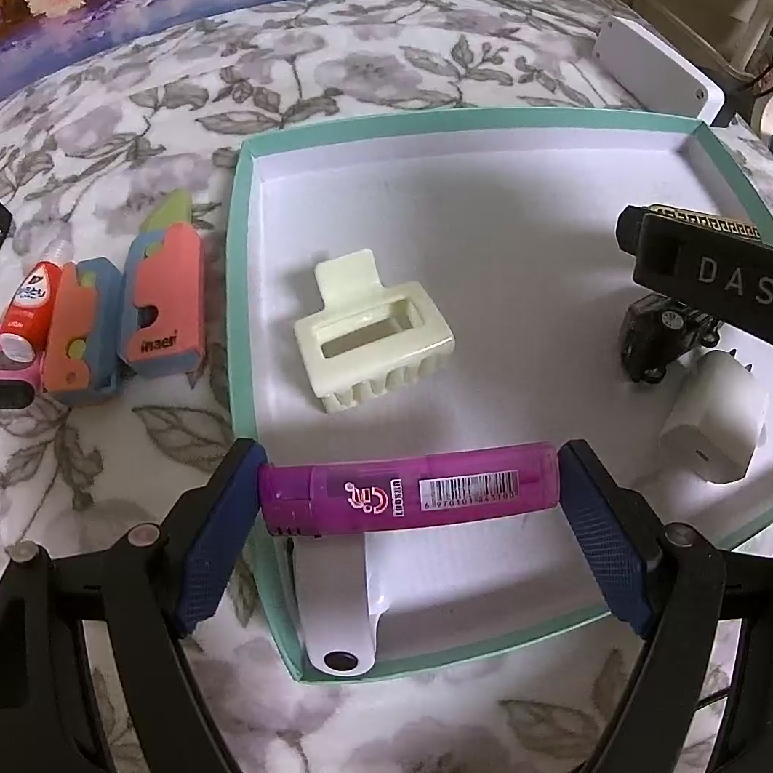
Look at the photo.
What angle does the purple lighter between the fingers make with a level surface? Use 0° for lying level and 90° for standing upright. 2 deg
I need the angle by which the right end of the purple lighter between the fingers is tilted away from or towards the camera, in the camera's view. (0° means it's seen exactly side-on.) 1 deg away from the camera
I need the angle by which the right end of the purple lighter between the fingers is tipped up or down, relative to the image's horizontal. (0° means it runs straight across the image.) 7 deg up
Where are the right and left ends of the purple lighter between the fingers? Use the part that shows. [559, 469] and [259, 507]
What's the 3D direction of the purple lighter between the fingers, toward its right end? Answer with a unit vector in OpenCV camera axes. (0.99, -0.12, 0.00)
